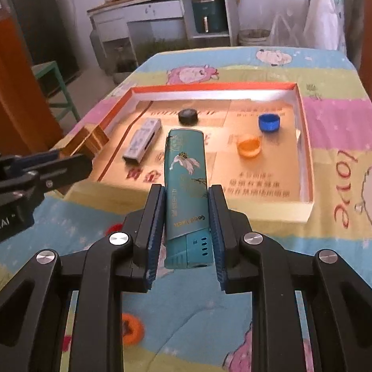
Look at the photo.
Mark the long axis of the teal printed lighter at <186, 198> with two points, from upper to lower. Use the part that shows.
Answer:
<182, 128> and <191, 268>
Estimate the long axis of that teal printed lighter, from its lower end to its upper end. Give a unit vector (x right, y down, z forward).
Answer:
x=-0.05, y=-0.84, z=0.54
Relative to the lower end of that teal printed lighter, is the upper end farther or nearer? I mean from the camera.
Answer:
farther
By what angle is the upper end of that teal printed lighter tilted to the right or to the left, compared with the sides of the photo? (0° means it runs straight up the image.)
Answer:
4 degrees left
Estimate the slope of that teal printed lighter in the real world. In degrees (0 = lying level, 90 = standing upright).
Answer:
8 degrees
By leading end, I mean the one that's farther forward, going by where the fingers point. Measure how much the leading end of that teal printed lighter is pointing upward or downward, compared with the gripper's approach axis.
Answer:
29 degrees up
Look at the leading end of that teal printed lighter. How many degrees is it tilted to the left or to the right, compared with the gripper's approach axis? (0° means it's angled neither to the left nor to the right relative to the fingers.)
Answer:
4 degrees left
